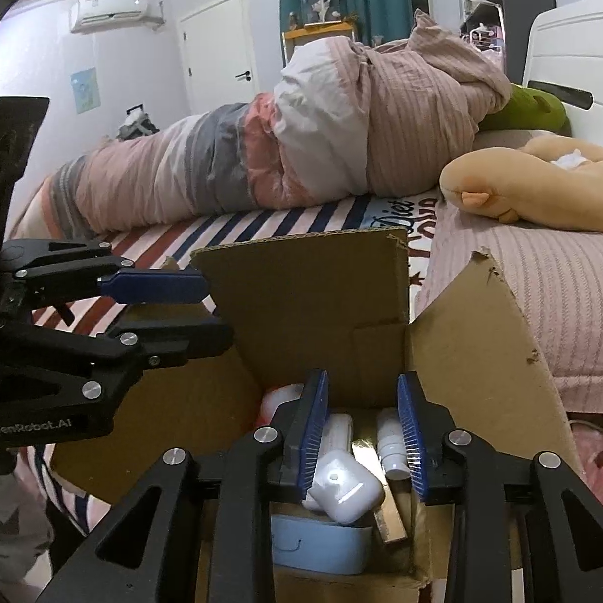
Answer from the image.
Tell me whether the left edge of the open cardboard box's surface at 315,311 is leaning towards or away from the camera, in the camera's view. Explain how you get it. Normal (right, down, forward): [-0.20, 0.66, -0.73]
Result: away
